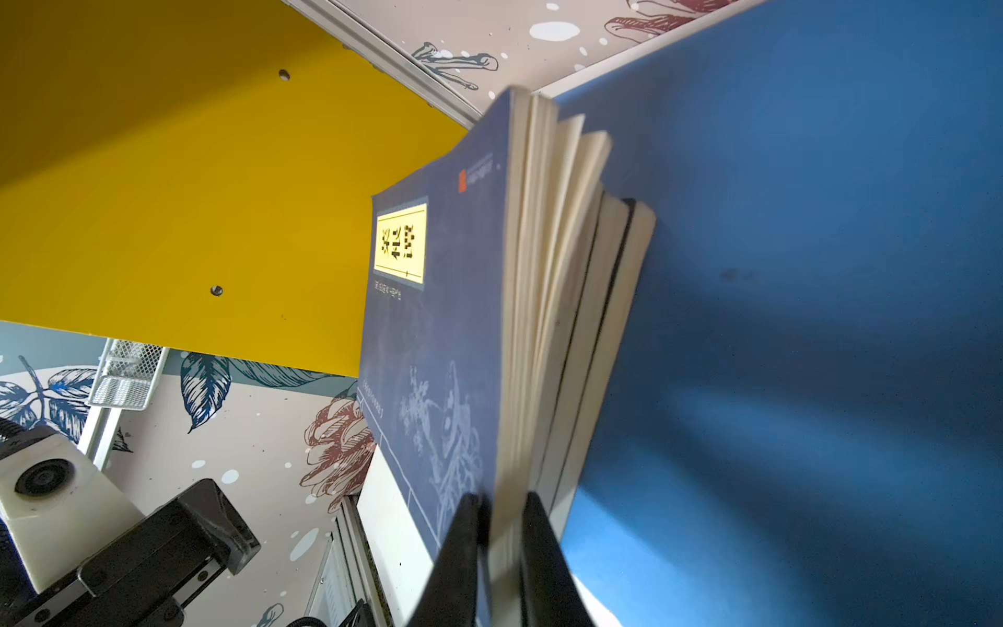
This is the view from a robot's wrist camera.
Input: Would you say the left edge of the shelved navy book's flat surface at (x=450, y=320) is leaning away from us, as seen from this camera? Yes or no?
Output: Yes
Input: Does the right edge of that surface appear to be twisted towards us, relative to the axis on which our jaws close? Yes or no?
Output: Yes
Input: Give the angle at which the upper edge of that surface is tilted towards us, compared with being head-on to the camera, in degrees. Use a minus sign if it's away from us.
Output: -6
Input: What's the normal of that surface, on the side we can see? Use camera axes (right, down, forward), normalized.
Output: (-0.87, -0.04, -0.49)
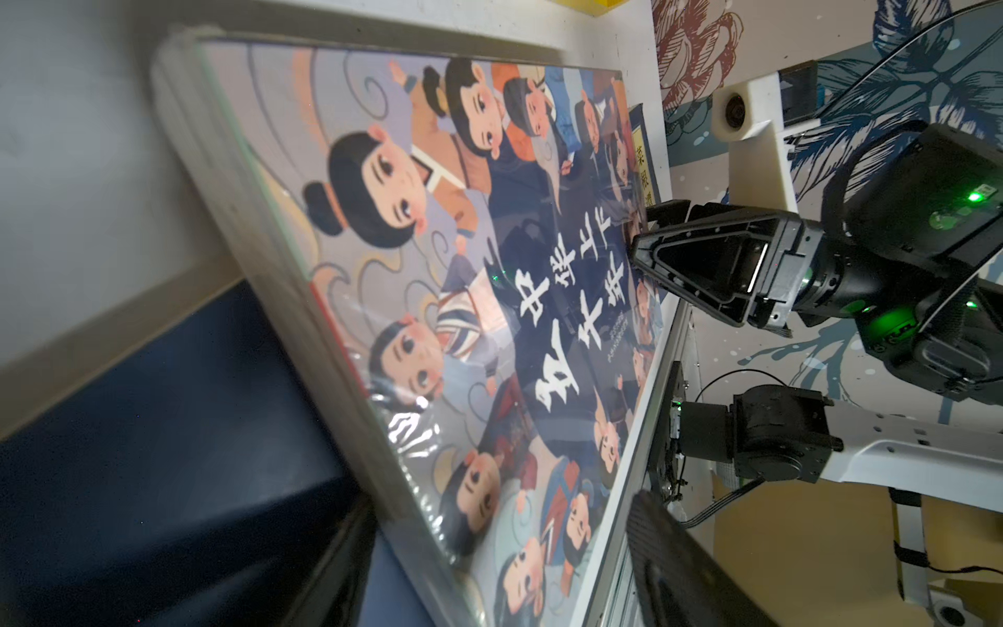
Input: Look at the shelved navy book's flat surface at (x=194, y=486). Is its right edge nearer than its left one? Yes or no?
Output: No
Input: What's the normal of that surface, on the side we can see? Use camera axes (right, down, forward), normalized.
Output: (0.78, 0.01, -0.63)
